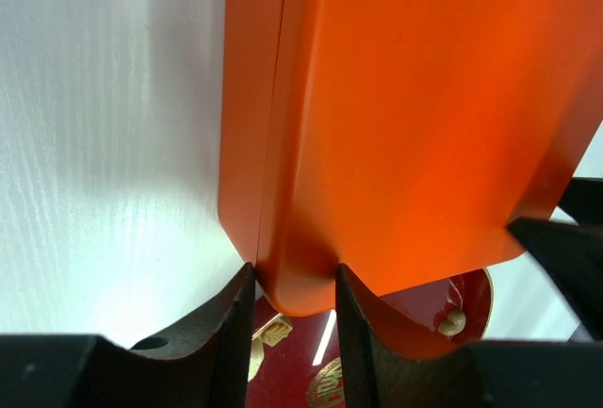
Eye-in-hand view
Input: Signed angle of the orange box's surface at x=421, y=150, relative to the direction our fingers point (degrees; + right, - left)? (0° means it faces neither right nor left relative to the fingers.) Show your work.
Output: Normal (right, down, forward): [0.47, 0.46, -0.75]
Fingers: [-0.01, -0.73, 0.69]
Result: 28
